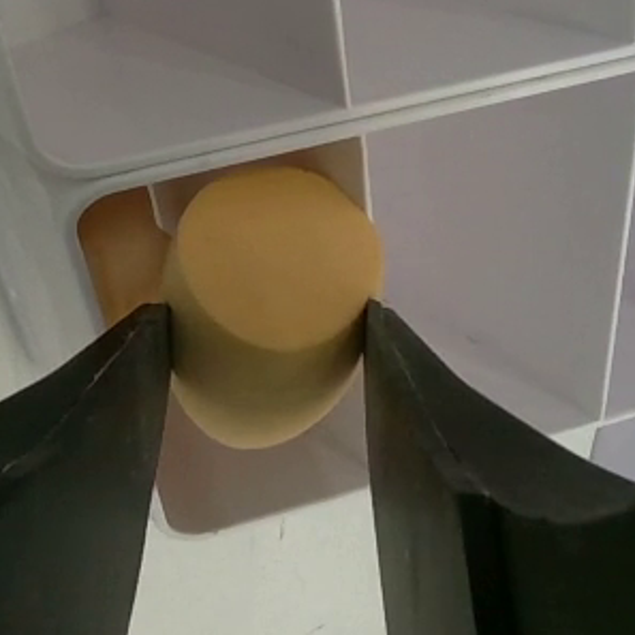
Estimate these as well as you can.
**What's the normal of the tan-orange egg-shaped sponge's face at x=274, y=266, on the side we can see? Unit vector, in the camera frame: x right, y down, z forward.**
[0.13, -0.39, -0.91]

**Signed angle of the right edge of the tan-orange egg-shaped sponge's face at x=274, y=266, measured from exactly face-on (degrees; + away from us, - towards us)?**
5

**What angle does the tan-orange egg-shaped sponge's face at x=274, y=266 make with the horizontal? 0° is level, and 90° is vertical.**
60°.

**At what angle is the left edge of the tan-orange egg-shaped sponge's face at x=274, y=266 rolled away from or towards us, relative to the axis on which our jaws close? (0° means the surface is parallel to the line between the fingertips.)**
Towards by 6°.

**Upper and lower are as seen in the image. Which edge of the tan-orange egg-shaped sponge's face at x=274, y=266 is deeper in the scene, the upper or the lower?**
Upper.

